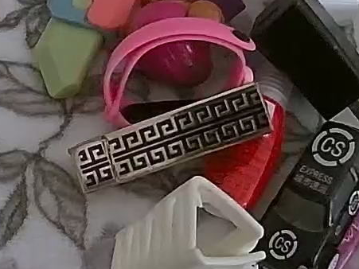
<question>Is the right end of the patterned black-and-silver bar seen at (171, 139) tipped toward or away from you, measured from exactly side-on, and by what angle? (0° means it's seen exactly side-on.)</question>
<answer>7 degrees toward.</answer>
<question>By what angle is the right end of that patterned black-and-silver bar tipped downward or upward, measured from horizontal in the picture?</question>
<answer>20 degrees up.</answer>
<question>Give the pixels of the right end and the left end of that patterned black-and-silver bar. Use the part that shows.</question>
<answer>(265, 105) and (77, 172)</answer>
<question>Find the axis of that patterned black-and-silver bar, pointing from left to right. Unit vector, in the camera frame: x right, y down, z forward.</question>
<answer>(0.94, -0.33, -0.10)</answer>
